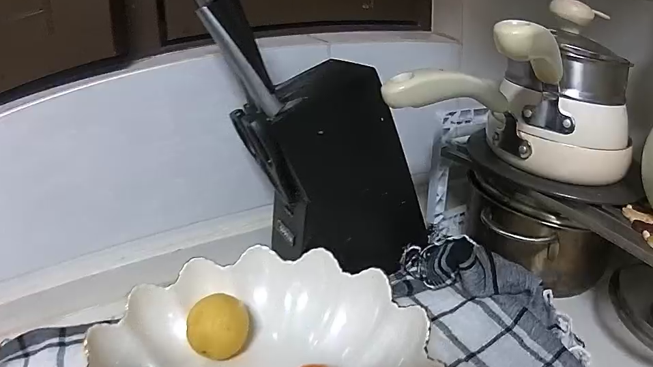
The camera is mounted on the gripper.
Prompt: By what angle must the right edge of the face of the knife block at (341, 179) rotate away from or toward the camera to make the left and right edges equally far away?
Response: turn it 29° toward the camera

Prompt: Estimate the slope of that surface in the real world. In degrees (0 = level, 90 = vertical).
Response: 88°

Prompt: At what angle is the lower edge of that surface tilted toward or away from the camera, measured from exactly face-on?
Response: 20° away from the camera

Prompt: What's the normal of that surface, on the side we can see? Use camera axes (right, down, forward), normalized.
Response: [0.43, 0.31, -0.85]

